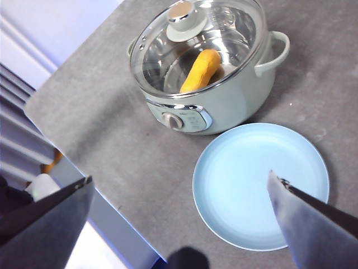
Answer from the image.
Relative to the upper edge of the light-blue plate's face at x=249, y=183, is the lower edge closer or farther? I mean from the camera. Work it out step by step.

Normal (right, down, forward): x=-0.38, y=-0.48, z=-0.79
Result: Closer

